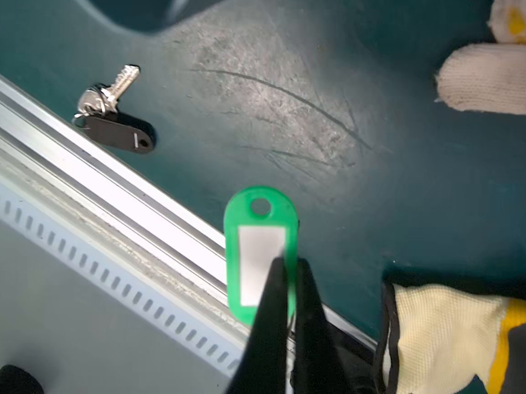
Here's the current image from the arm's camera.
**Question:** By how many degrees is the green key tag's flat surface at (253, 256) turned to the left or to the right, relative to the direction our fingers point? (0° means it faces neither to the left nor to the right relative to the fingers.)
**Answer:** Left by 2°

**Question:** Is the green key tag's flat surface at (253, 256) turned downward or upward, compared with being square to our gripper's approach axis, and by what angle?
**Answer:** Up by 17°

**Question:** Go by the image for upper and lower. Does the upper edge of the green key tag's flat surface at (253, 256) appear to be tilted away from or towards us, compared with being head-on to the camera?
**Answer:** Towards

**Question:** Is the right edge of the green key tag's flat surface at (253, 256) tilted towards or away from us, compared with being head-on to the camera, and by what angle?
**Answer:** Towards by 7°

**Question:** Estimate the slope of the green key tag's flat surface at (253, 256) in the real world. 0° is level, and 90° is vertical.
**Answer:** 14°

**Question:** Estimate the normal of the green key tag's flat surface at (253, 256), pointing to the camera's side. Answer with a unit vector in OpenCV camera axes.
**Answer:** (-0.08, 0.41, -0.91)

